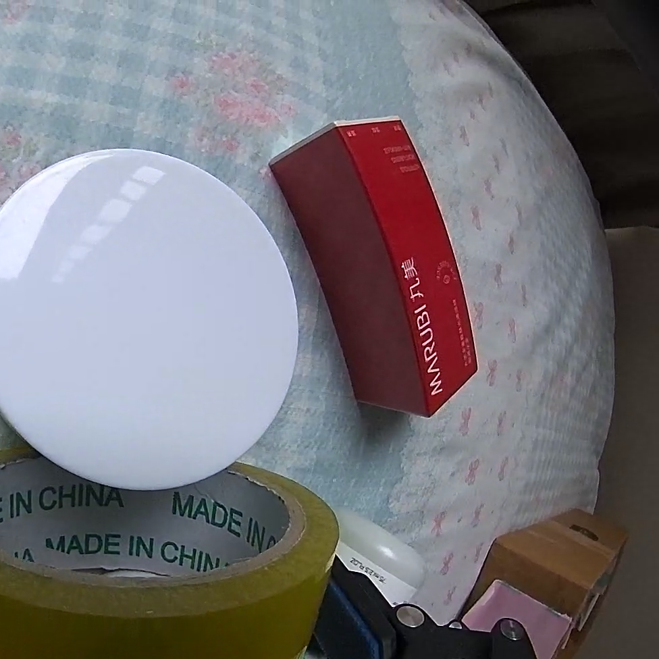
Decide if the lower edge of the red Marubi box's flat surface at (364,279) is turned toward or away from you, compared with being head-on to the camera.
Away from me.
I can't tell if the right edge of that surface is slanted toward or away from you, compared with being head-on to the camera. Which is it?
Toward me.
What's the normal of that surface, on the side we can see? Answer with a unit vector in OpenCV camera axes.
(-0.63, 0.38, -0.68)
